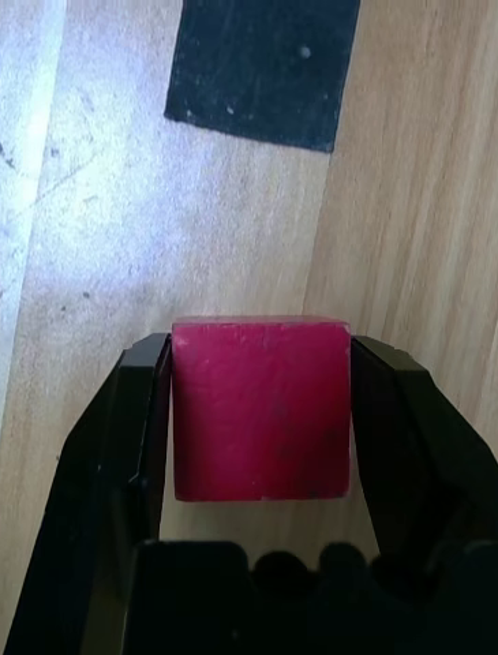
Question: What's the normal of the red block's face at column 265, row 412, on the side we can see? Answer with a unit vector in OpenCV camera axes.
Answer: (0.09, 0.09, -0.99)

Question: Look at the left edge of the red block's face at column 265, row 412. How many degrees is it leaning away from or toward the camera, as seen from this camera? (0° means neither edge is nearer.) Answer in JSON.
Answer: {"direction": "toward", "degrees": 7}

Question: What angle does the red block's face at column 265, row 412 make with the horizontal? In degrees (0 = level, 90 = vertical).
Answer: 6°

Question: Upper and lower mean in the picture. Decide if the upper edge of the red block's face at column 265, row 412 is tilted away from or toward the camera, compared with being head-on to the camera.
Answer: toward

